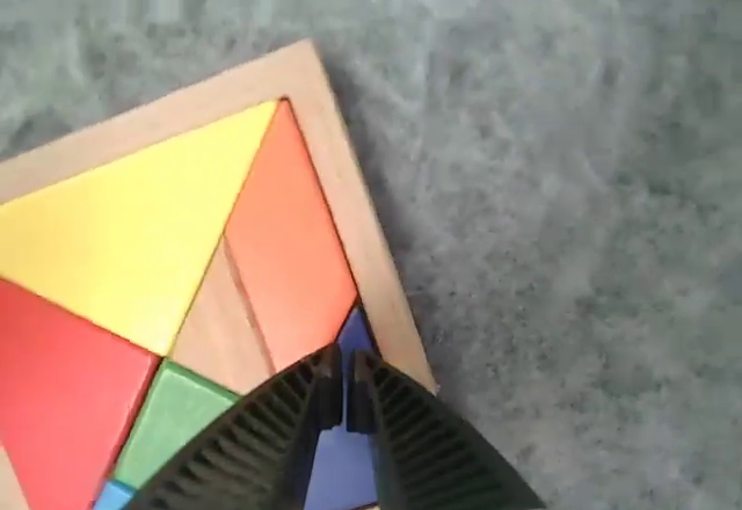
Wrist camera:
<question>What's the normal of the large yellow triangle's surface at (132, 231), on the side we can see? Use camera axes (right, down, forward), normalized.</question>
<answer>[-0.08, 0.07, -0.99]</answer>
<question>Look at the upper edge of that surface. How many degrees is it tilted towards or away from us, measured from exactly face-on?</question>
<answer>Towards by 2 degrees</answer>
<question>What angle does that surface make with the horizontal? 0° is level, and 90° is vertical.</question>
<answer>1 degree</answer>
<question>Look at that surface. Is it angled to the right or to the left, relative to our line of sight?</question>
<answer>Left</answer>
